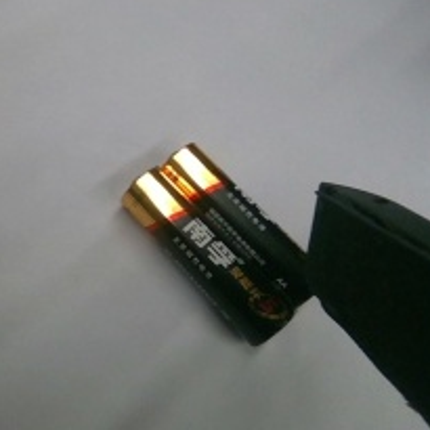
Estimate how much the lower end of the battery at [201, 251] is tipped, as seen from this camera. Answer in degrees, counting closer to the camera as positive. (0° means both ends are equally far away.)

1

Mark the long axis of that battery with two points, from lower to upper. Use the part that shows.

[277, 331] and [134, 181]

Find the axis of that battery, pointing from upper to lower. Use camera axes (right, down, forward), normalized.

[0.69, 0.72, -0.06]

